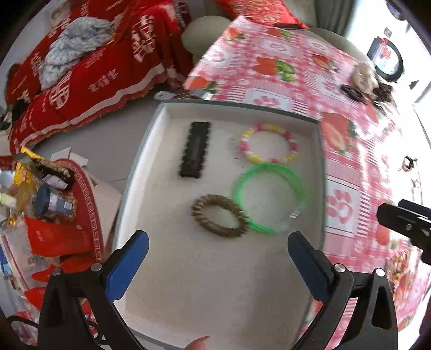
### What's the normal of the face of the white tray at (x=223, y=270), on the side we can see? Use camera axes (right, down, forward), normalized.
(-0.09, -0.34, -0.94)

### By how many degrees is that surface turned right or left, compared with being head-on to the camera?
2° left

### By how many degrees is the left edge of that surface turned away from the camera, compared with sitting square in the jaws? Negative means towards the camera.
5

